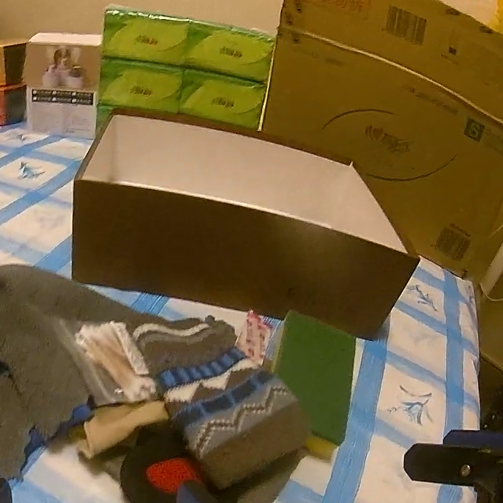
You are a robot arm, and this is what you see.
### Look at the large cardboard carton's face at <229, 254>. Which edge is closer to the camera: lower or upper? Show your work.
Normal (right, down, forward): (0.08, 0.55, -0.83)
Result: upper

